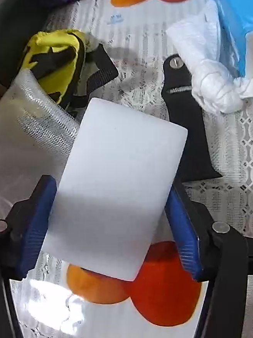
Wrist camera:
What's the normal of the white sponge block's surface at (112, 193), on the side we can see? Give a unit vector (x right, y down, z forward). x=0.00, y=-0.06, z=-1.00
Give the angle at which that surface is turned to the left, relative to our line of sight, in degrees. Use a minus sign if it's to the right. 3
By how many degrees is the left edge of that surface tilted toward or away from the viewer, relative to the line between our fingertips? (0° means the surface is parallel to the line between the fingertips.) Away from the viewer by 4 degrees.
